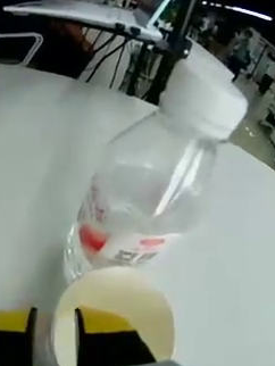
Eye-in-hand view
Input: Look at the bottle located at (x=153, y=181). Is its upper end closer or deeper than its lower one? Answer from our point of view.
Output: closer
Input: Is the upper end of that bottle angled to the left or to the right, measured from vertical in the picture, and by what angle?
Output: 37 deg right
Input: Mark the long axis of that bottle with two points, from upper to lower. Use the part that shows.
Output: (x=226, y=73) and (x=68, y=281)
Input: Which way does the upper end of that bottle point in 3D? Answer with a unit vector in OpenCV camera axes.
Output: (0.52, -0.70, -0.50)
